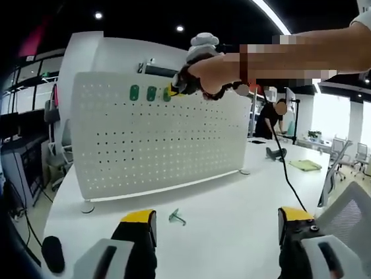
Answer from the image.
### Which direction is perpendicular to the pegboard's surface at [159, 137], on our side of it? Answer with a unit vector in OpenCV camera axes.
[0.48, 0.19, -0.86]

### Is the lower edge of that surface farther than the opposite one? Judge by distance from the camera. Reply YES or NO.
YES

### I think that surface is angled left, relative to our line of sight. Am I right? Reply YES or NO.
NO

